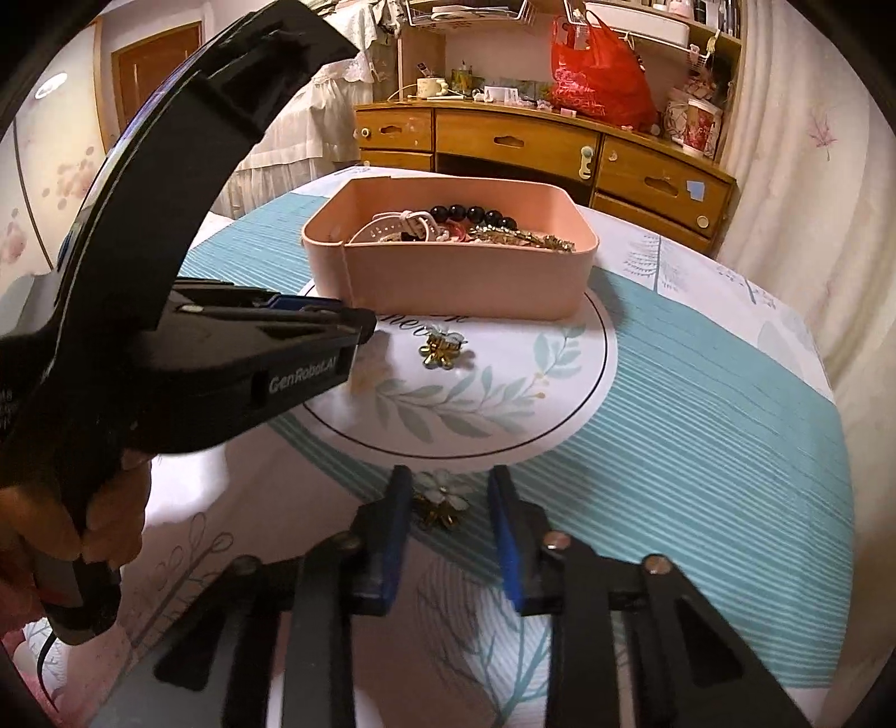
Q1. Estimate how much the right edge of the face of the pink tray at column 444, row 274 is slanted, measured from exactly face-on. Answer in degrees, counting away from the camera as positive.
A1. -3

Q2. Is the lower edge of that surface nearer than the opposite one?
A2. no

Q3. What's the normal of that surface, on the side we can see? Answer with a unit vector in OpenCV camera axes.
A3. [-0.03, 0.73, -0.69]

